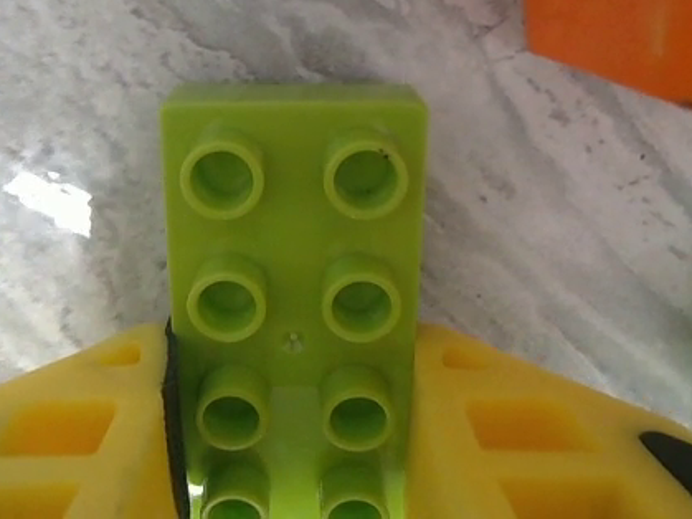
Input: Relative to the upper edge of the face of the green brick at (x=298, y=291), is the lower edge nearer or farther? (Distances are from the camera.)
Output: Farther.
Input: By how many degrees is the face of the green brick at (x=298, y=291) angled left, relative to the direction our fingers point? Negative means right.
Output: 2
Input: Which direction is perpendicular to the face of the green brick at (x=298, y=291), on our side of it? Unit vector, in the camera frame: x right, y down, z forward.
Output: (0.04, 0.44, -0.90)
